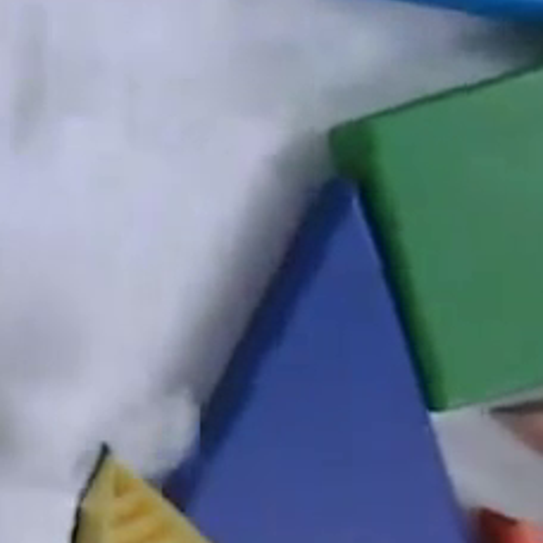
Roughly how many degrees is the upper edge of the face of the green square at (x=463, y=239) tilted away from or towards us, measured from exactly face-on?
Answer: Away by 2°
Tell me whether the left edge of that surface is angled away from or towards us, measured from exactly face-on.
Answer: Towards
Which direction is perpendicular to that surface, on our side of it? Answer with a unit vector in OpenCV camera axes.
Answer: x=0.32, y=0.00, z=-0.95
